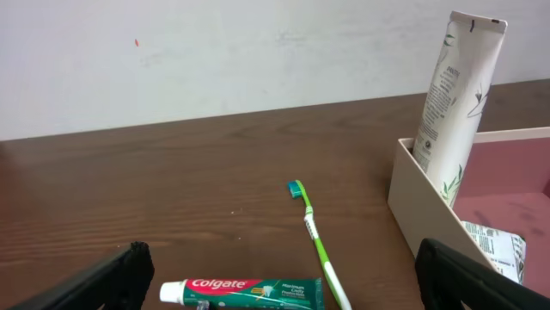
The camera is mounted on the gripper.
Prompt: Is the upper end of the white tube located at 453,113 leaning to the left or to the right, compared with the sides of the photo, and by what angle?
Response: 13° to the right

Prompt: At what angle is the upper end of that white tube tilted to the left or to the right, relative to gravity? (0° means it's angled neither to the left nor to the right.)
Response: 2° to the left

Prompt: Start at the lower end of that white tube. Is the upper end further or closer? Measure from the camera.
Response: closer

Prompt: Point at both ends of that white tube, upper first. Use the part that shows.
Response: 476,10 and 432,202

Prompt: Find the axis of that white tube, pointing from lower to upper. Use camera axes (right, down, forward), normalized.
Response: x=0.00, y=-0.93, z=-0.36

